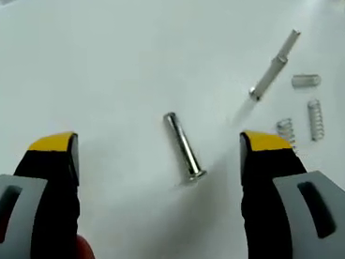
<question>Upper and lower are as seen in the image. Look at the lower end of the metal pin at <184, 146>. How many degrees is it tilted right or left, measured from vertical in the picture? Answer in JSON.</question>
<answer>{"direction": "right", "degrees": 23}</answer>
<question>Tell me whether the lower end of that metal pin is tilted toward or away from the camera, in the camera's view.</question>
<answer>Toward</answer>
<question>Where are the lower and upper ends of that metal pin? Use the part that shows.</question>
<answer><198, 179> and <170, 112></answer>
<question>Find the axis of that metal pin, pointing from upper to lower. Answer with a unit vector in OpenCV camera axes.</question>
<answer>[0.35, 0.87, -0.34]</answer>
